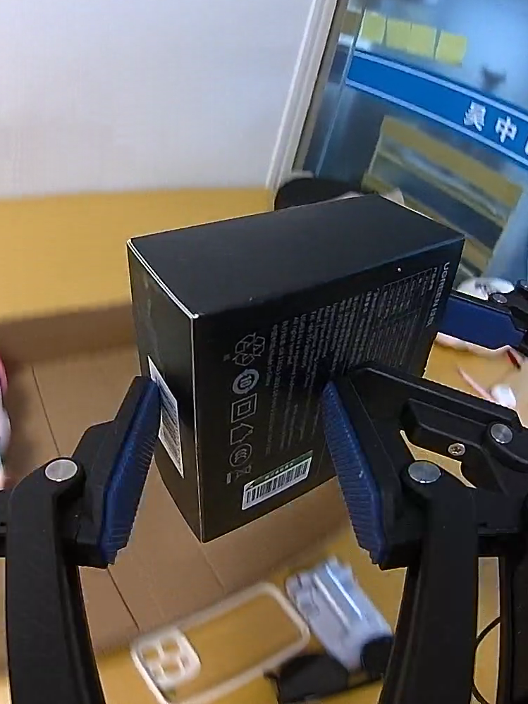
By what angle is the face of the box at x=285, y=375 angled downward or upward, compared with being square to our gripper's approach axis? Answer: downward by 9 degrees
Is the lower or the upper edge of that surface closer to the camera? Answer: the upper edge
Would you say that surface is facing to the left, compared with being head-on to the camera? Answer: no
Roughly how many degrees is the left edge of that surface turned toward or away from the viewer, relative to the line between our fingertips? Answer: toward the viewer by 29 degrees
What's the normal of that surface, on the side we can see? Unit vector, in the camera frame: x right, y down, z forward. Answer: x=0.53, y=0.50, z=-0.69
